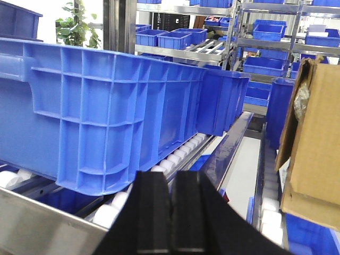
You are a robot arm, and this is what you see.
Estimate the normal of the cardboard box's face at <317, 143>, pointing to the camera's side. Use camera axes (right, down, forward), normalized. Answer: [-0.43, 0.10, -0.90]
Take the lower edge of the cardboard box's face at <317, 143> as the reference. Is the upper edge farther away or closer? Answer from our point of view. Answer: closer
